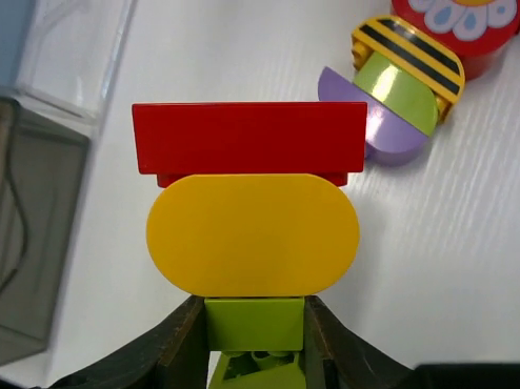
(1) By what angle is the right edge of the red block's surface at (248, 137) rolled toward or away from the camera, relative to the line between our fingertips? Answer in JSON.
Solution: {"direction": "none", "degrees": 0}
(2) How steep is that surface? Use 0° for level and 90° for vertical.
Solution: 25°.
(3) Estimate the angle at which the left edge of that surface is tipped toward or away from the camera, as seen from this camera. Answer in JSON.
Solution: {"direction": "away", "degrees": 3}
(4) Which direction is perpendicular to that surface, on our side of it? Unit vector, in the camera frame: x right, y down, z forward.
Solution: [-0.03, 0.21, -0.98]
